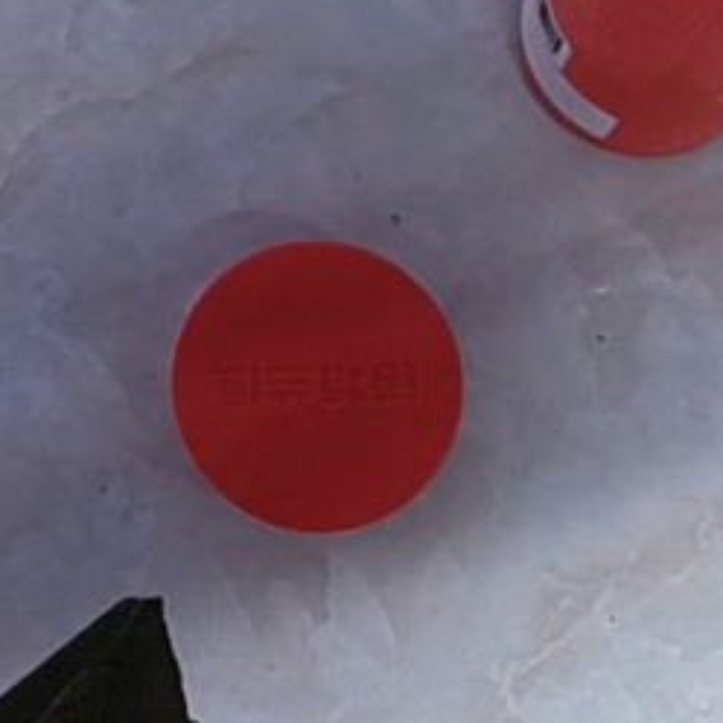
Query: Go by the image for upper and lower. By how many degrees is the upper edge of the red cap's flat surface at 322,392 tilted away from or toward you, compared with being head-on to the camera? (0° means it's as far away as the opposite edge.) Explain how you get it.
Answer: Normal (right, down, forward): (0.03, -0.05, -1.00)
Result: 1° away from me
